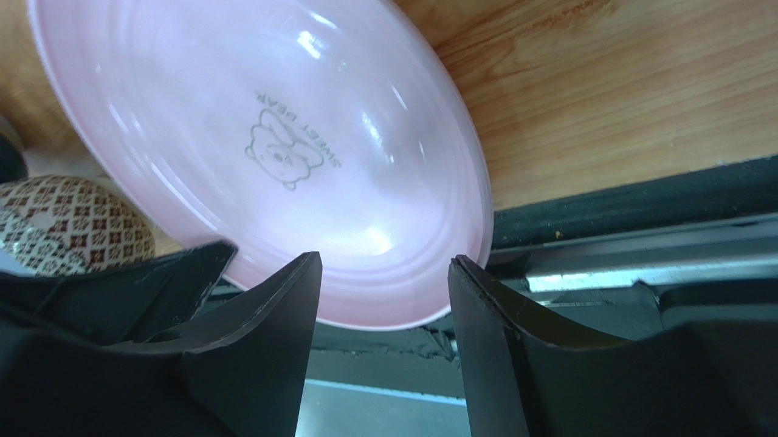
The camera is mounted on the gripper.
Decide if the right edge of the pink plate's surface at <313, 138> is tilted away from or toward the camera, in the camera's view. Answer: toward
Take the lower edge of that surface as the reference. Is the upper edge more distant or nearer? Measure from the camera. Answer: nearer
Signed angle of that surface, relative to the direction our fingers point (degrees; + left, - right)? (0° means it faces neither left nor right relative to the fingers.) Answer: 23
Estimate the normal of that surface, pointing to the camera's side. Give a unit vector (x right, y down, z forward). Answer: [-0.39, 0.63, -0.68]
